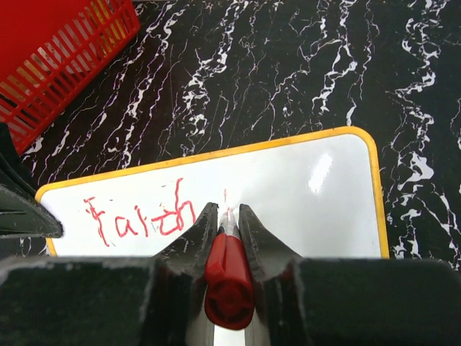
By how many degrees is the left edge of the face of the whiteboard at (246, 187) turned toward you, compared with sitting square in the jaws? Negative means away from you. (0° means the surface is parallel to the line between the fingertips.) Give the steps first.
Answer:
Normal (right, down, forward): [-0.16, 0.17, -0.97]
Line between the fingertips: [1.00, -0.01, -0.01]
Result: -8
